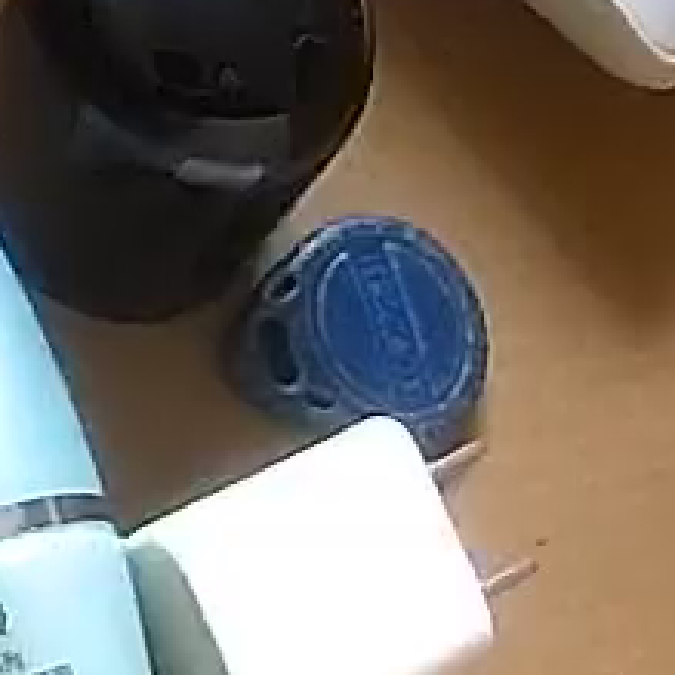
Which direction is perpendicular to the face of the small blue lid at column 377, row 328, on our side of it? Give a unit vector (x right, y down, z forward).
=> (0.37, -0.32, -0.87)
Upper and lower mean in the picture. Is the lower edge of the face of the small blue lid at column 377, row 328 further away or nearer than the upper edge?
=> nearer
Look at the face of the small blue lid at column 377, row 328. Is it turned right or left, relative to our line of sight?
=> right
